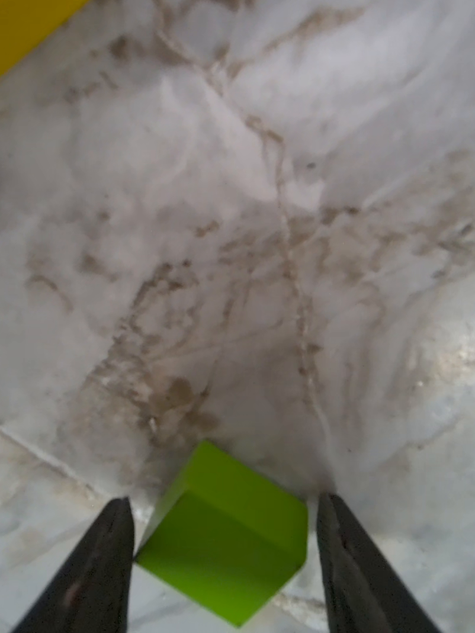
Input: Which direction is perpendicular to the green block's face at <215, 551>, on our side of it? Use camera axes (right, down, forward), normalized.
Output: x=-0.14, y=0.34, z=-0.93
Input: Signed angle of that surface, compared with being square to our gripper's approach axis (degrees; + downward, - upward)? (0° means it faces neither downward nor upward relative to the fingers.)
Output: -9
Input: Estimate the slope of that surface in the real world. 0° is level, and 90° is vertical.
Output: 5°
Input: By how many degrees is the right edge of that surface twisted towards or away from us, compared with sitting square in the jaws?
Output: 10° towards us
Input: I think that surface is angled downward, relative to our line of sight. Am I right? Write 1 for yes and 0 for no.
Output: 1
